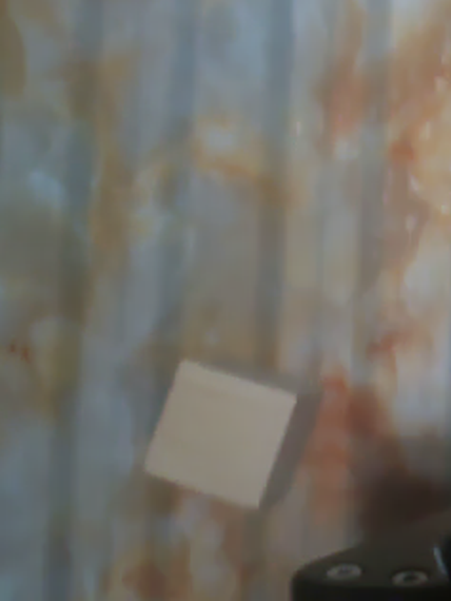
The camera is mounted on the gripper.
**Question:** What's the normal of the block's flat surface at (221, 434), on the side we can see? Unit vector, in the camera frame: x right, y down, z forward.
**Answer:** (-0.34, -0.02, -0.94)

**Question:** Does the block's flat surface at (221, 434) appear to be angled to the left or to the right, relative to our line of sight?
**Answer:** Left.

